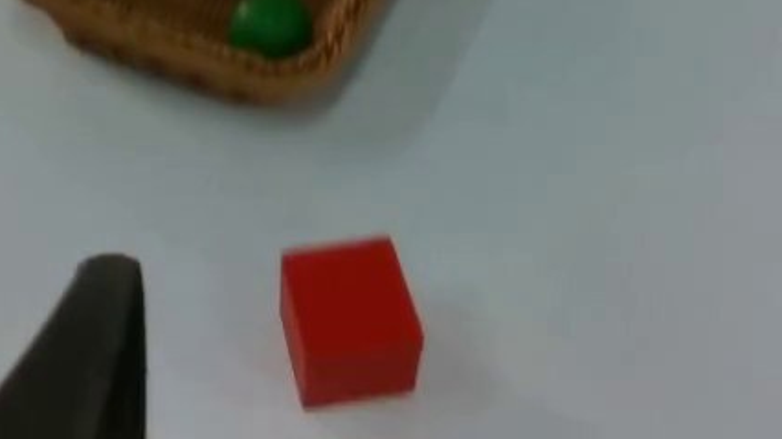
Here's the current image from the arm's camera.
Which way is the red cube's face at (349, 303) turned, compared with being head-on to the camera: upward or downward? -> upward
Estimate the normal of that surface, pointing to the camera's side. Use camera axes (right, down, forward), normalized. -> x=0.09, y=-0.58, z=-0.81
